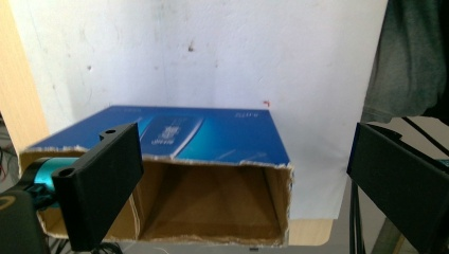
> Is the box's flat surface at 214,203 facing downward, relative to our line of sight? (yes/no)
no
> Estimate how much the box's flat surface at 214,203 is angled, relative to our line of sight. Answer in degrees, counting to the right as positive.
0
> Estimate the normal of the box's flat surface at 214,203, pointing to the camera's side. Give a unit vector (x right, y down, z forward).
x=0.02, y=-0.94, z=-0.35
